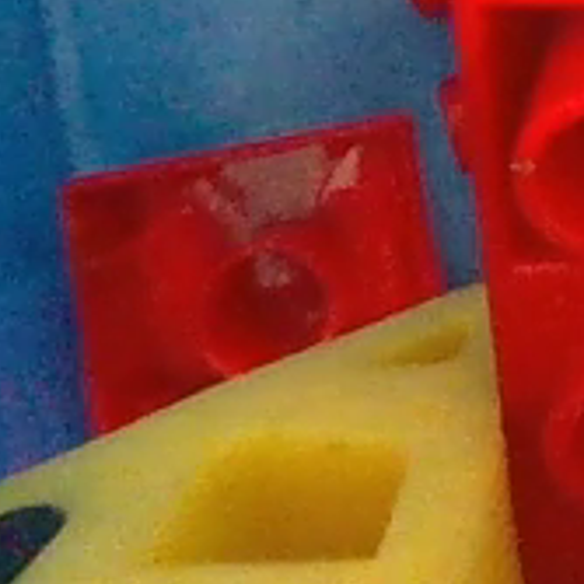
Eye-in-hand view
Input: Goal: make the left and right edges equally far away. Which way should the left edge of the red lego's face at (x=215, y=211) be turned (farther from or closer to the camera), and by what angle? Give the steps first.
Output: Normal (right, down, forward): x=-0.13, y=0.17, z=-0.98
Result: Turn it 10° closer to the camera
